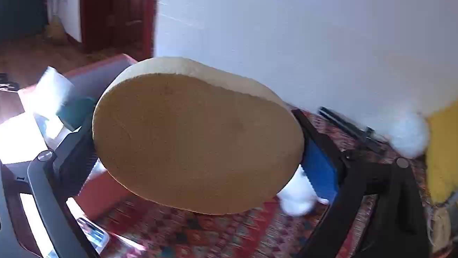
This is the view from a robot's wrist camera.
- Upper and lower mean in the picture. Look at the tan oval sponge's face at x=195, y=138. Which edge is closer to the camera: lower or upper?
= The upper edge
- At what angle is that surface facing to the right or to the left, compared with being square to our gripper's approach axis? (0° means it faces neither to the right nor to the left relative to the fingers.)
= 2° to the left
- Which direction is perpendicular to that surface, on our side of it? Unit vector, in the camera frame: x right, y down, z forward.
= [0.11, 0.55, -0.83]
